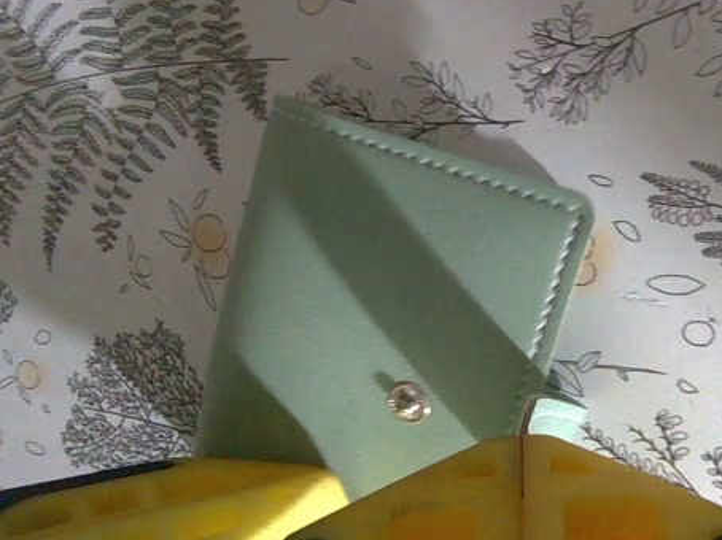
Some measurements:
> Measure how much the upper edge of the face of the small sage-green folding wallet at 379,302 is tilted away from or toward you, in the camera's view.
10° toward me
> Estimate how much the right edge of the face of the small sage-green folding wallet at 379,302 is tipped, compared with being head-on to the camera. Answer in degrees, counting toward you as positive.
27
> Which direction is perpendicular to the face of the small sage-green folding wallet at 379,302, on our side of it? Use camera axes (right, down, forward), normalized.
(-0.47, 0.10, -0.88)
